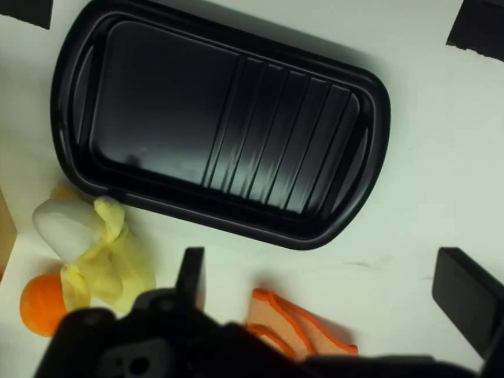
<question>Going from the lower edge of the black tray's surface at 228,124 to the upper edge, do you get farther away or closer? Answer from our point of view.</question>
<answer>Closer.</answer>
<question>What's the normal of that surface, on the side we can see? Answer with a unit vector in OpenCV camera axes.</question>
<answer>x=0.02, y=0.35, z=-0.94</answer>
